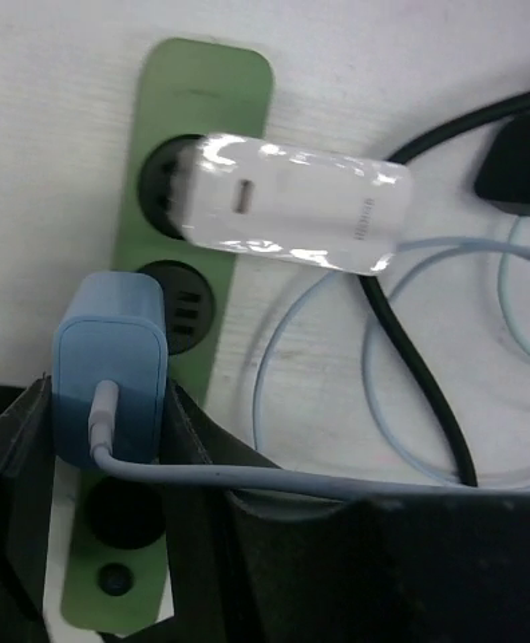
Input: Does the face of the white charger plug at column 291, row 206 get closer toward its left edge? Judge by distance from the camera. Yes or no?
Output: yes
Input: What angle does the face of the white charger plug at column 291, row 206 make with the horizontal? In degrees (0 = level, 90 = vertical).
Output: 1°
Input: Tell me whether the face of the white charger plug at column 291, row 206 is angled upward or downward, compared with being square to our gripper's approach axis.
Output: upward
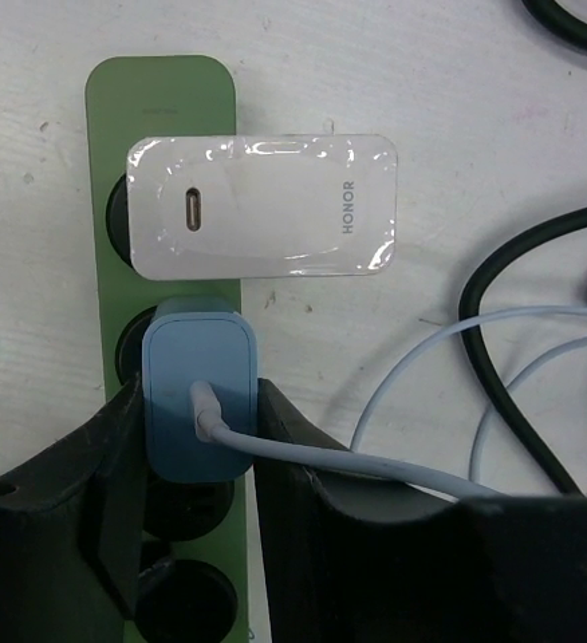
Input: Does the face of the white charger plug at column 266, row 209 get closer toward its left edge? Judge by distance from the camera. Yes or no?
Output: yes
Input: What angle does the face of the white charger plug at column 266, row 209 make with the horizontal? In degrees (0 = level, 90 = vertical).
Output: 0°
